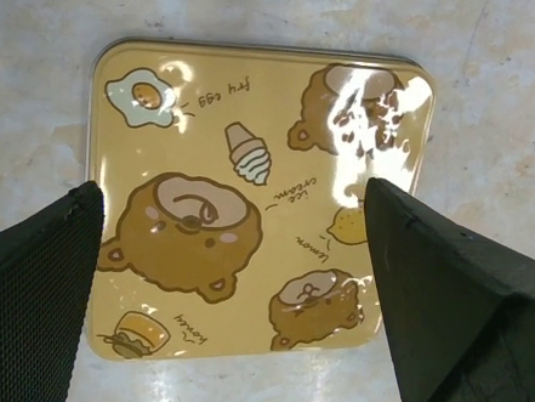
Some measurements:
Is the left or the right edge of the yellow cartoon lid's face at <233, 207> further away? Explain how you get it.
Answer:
Normal (right, down, forward): x=0.24, y=0.43, z=-0.87
Result: Right
